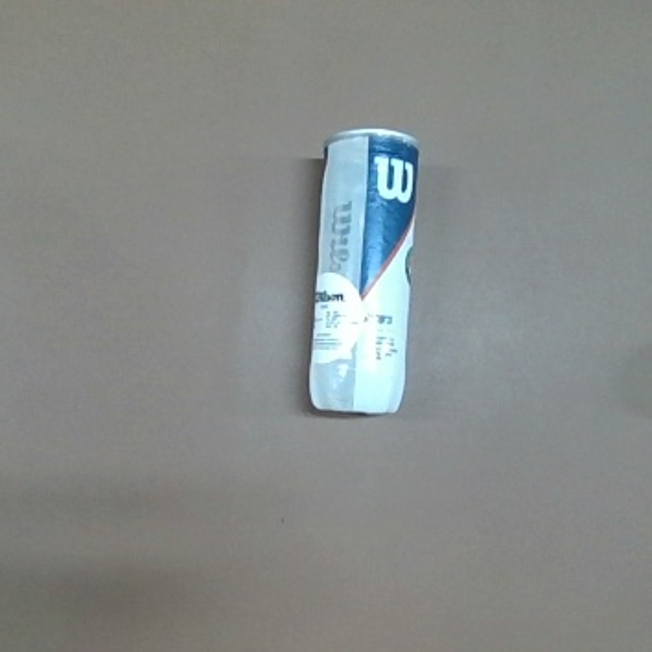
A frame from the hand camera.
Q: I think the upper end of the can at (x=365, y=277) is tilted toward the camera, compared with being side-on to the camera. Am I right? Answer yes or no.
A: No.
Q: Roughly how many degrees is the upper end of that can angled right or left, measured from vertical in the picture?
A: Right by 5°.
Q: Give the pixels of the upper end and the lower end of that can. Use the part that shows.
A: (x=376, y=130) and (x=354, y=412)
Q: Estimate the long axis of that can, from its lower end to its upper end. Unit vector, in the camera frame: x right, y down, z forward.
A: [0.07, -0.99, 0.08]
